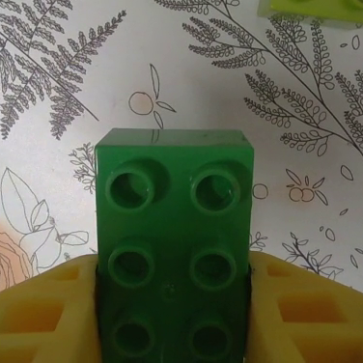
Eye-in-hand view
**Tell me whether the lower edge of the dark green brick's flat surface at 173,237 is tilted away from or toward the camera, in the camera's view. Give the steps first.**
Normal (right, down, forward): [0.01, 0.24, -0.97]
Result: away from the camera

